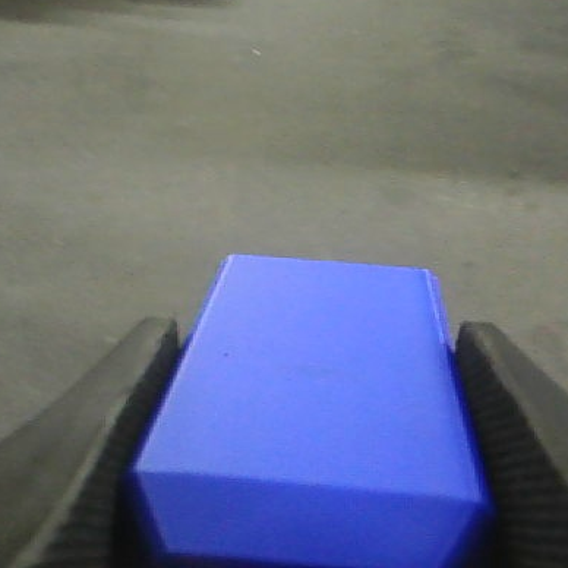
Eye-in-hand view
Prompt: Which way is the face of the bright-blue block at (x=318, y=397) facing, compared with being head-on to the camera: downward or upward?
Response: Up

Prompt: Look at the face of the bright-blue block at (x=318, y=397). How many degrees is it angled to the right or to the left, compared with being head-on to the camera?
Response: Right by 7 deg

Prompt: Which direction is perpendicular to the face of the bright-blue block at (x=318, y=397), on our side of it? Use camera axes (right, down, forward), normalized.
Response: [0.05, -0.89, -0.46]

